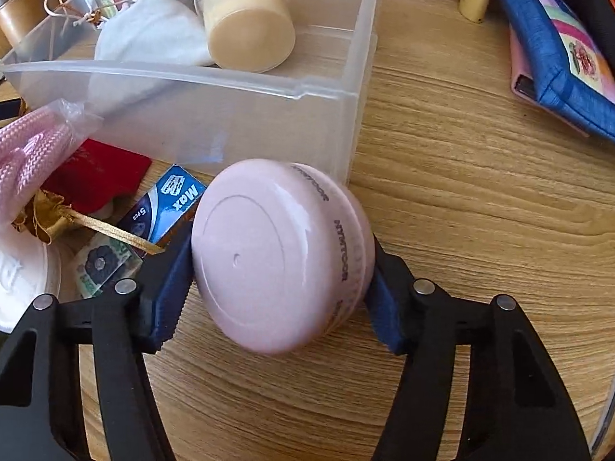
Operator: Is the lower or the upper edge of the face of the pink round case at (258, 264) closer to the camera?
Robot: the upper edge
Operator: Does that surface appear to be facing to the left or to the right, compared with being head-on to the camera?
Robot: to the left
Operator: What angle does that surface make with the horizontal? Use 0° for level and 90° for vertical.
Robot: 40°
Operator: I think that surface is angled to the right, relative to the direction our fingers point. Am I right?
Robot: no
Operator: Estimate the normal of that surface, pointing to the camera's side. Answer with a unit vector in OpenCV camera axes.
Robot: x=-0.53, y=0.08, z=-0.84
